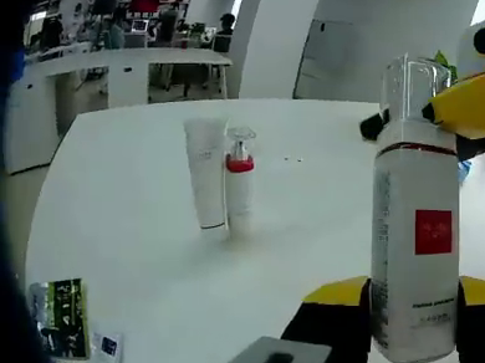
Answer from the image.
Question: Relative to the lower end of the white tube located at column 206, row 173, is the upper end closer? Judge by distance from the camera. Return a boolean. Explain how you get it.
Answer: Ends: upper column 204, row 118; lower column 214, row 227
Axis, lower to upper (right, down, forward): (-0.03, -0.88, -0.48)
Result: true

